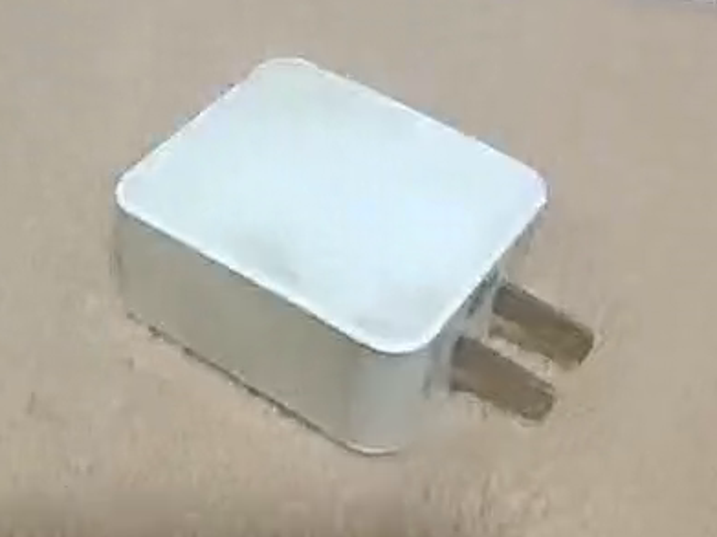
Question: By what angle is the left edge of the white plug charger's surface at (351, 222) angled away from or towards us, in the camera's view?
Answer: 8° towards

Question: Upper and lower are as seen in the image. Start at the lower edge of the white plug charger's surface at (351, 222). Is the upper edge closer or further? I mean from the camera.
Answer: further

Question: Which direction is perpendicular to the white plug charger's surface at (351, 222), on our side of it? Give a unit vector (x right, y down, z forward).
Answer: (0.10, -0.67, -0.73)

